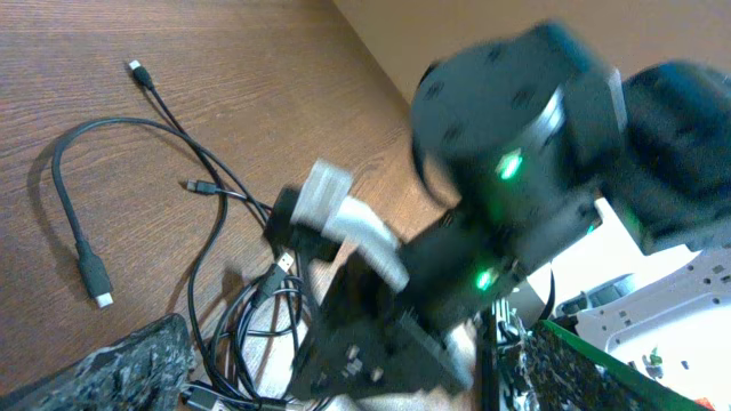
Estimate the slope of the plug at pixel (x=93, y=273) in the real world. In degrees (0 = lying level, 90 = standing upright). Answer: 1 degree.
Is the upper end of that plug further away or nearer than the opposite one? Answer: Further away.
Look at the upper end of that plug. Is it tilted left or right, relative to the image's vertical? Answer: Left.
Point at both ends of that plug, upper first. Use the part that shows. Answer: (x=80, y=241) and (x=106, y=305)
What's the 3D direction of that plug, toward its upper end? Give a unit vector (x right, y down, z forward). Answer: x=-0.46, y=-0.88, z=0.12
